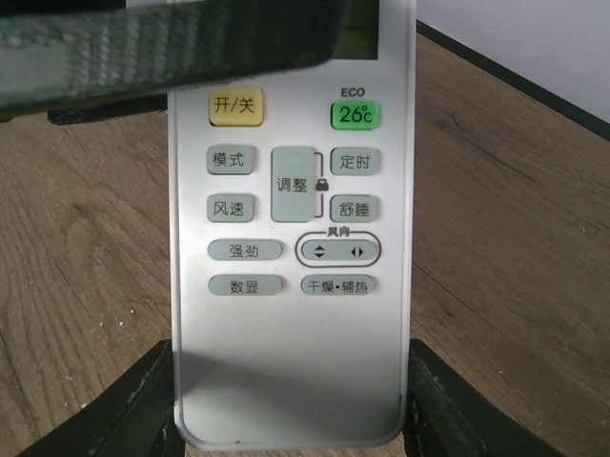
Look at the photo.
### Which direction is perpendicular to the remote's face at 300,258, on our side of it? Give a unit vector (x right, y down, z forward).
[0.05, 0.07, -1.00]

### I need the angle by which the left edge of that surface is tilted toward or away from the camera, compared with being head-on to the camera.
3 degrees toward

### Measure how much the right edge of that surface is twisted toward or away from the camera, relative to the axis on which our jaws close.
4 degrees away

